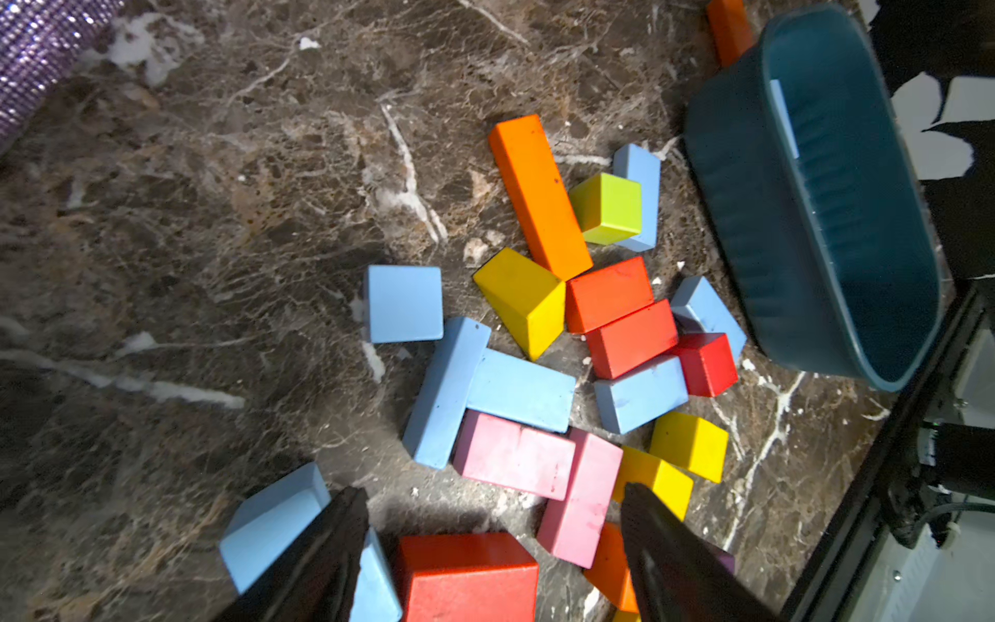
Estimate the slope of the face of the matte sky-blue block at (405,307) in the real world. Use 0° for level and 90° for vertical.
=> 1°
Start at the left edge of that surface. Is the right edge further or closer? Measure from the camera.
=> Further
